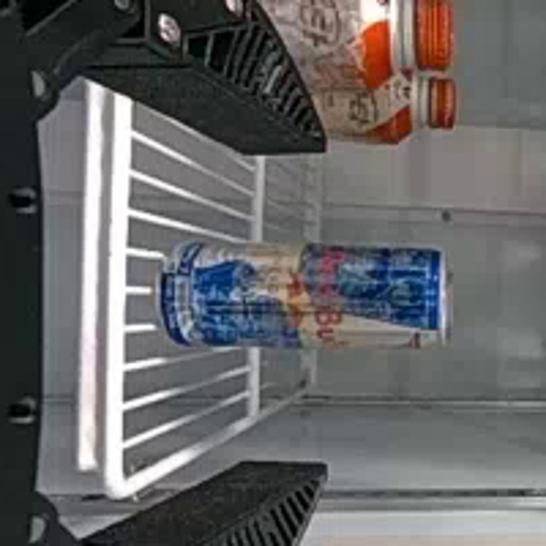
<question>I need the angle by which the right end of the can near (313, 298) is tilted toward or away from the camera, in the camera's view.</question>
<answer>Toward the camera by 14°</answer>
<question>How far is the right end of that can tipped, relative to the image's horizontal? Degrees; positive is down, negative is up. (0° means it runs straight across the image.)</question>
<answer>-1</answer>
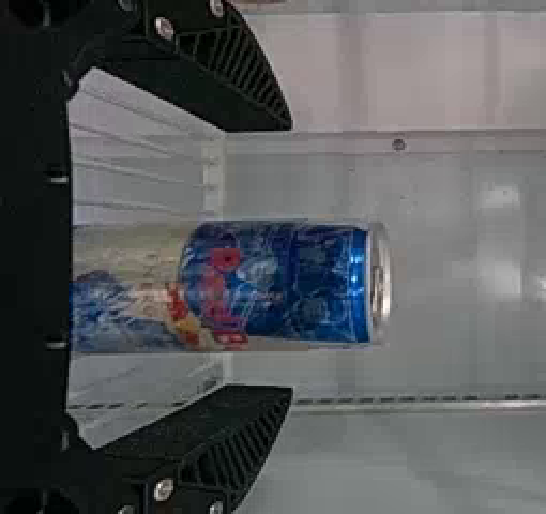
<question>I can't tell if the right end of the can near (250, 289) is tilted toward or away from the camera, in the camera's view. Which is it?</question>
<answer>Toward the camera</answer>
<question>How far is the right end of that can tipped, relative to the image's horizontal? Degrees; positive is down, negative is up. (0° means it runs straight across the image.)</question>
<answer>2</answer>
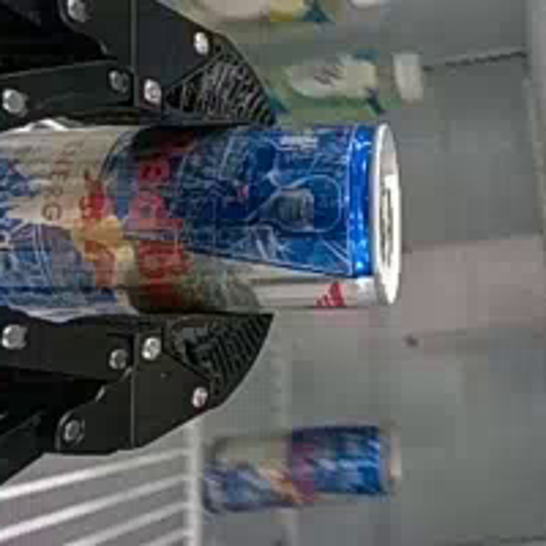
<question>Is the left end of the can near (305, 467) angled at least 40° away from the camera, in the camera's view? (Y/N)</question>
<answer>N</answer>
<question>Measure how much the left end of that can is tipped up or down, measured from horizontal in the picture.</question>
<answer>Down by 8°</answer>
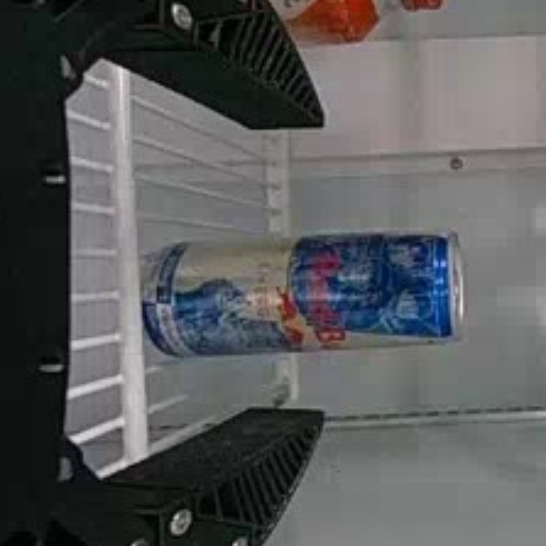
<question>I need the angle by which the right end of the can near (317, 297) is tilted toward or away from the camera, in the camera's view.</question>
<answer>Toward the camera by 22°</answer>
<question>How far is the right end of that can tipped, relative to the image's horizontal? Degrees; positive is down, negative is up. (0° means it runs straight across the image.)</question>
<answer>-5</answer>
